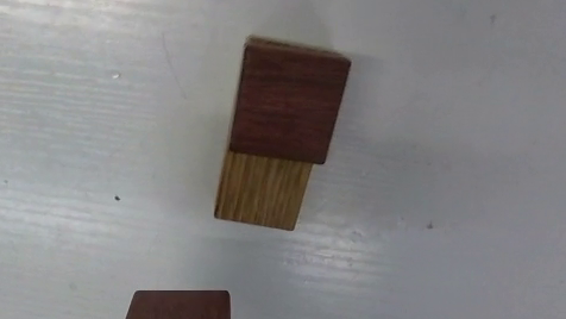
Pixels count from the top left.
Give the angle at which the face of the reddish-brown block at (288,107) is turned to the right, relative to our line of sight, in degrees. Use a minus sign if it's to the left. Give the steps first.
Normal (right, down, forward): x=0.12, y=0.27, z=-0.96
Result: 8
